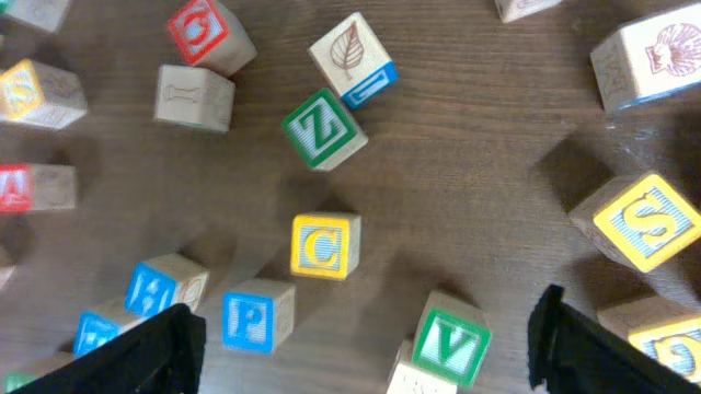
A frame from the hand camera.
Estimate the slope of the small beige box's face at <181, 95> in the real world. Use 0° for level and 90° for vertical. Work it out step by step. Normal (right, down, forward): (-0.18, 0.08, -0.98)
Up: (-0.23, 0.03, -0.97)
Result: 4°
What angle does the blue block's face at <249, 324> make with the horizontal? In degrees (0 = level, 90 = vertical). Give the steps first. Normal (right, down, forward): (-0.22, 0.03, -0.97)
Up: (-0.23, 0.03, -0.97)
Result: 0°
